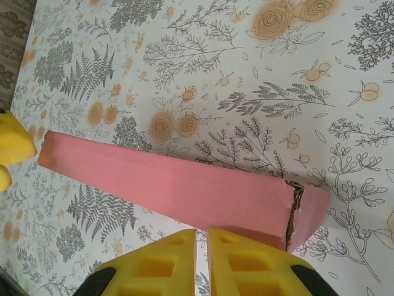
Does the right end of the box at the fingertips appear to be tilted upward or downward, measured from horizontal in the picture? Downward
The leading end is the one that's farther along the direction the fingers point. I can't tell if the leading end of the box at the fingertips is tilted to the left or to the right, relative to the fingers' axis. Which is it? To the left
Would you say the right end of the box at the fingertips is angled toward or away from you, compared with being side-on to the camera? Toward me
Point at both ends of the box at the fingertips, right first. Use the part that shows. 324,227 and 41,147
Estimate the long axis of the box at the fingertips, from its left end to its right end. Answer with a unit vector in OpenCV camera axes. (0.81, 0.13, -0.57)
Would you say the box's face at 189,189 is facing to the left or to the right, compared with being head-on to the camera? To the left
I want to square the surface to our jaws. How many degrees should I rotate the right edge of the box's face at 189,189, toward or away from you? Turn it 33° away from me
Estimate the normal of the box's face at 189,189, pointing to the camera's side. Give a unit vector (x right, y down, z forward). (-0.55, -0.17, -0.82)
